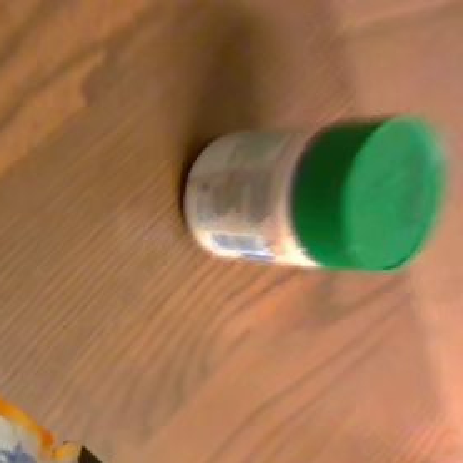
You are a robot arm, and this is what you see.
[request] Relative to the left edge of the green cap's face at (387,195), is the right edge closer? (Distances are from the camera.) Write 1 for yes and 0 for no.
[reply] 0
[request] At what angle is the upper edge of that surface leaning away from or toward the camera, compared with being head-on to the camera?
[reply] 6° toward
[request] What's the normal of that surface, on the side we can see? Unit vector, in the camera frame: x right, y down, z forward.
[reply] x=0.76, y=0.08, z=-0.64
